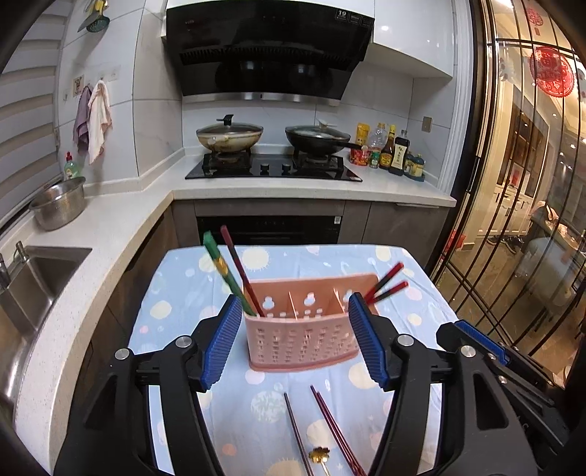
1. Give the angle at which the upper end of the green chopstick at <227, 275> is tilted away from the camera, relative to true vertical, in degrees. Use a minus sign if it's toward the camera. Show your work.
Ends: upper <203, 233>; lower <253, 316>
Axis, lower to upper (right, down, forward): (-0.23, -0.79, -0.57)
Up: (0.09, -0.84, -0.54)
Result: 2
